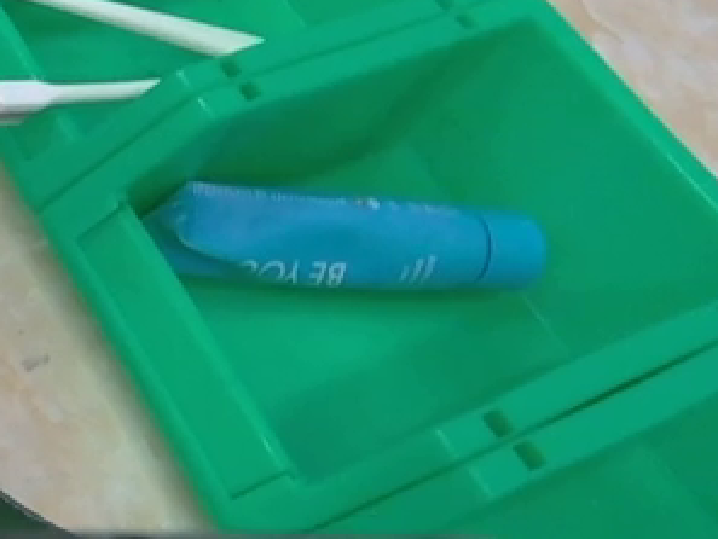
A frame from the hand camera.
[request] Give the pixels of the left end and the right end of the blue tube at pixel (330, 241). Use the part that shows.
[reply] (145, 227) and (545, 257)
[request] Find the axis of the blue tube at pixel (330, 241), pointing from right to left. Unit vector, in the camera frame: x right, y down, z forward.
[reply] [-0.83, -0.05, -0.56]
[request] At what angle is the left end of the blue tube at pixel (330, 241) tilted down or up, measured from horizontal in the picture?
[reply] Up by 4°.
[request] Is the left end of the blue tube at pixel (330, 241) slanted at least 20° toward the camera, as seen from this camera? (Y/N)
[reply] Y
